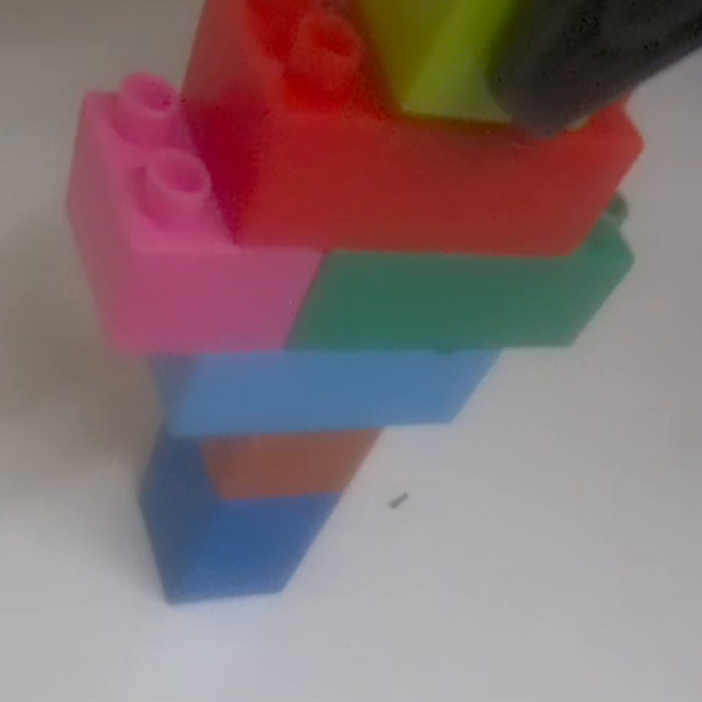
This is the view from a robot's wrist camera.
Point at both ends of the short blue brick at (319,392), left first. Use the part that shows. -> (151,396) and (495,389)
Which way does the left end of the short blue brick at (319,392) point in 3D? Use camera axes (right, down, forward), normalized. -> x=-0.83, y=-0.03, z=-0.56
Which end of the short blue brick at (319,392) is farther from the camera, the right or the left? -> right
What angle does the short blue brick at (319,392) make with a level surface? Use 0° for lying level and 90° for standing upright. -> 2 degrees
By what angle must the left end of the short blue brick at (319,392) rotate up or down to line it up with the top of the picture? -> turn it 1 degree up
